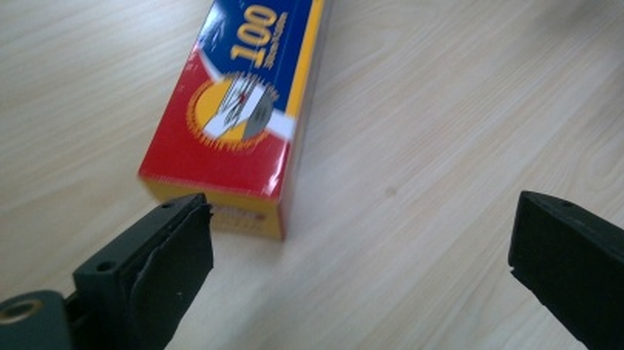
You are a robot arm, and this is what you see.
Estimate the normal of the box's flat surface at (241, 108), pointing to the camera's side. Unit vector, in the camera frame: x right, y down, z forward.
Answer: (0.04, -0.42, -0.91)
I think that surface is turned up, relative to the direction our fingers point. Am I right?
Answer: yes
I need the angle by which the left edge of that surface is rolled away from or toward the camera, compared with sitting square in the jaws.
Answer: toward by 4 degrees
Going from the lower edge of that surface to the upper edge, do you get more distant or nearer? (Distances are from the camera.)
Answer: more distant
